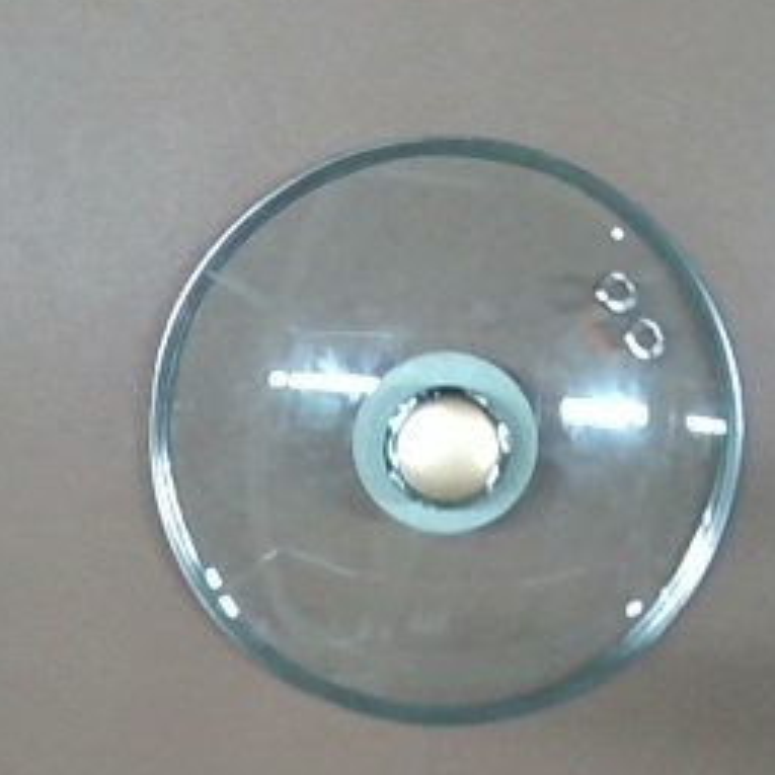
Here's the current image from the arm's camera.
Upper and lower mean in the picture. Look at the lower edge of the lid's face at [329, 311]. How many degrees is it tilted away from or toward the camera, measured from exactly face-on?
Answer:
0 degrees
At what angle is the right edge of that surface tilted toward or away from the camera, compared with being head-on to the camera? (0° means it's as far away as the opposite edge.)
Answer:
3 degrees toward the camera
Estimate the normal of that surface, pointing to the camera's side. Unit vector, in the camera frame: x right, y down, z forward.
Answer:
[-0.01, 0.06, -1.00]
